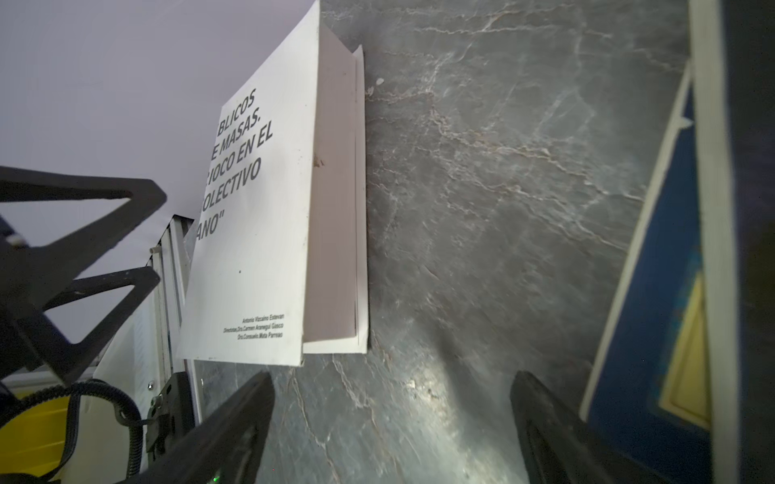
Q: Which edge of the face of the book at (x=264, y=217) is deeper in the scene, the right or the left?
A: Left
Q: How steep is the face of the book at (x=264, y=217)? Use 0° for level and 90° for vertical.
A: 1 degree
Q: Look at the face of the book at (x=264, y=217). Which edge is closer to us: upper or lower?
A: Lower
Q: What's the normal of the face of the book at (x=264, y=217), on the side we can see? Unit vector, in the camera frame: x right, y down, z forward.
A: x=-0.60, y=-0.22, z=-0.77
